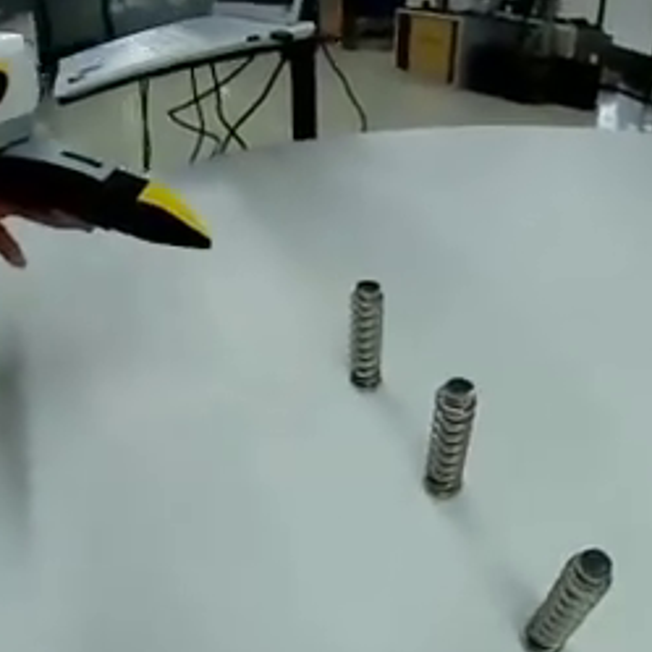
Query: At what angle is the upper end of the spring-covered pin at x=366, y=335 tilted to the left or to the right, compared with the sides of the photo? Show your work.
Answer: Ends: upper x=368, y=281; lower x=365, y=388
Result: Right by 1°
